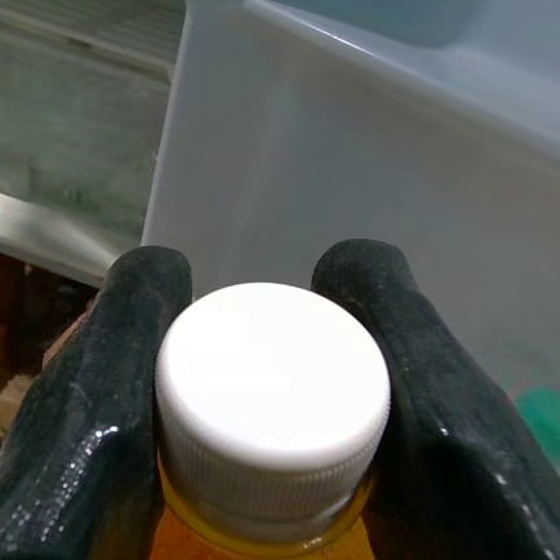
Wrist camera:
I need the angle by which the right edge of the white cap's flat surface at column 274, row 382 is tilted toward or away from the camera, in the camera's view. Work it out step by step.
Normal (right, down, forward): [0.10, -0.73, -0.67]
Result: Away by 7°
